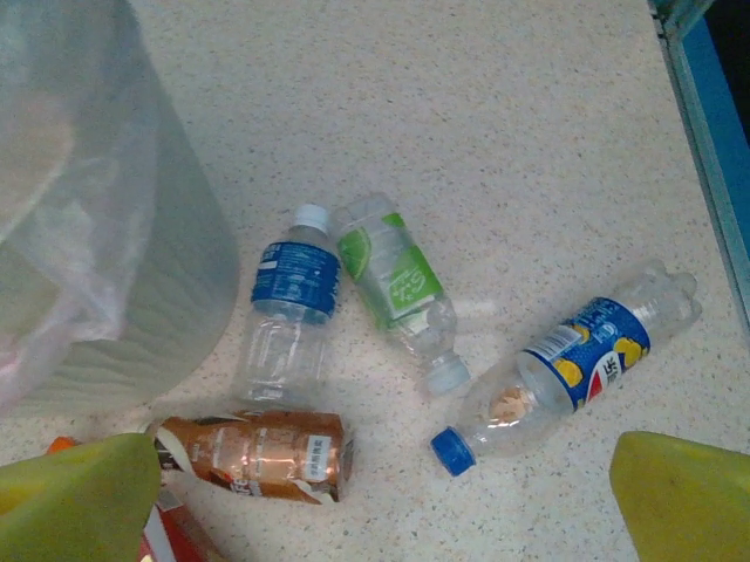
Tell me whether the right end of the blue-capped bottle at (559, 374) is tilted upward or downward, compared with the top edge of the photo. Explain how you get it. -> Ends: right (693, 277); left (440, 460)
Result: Up
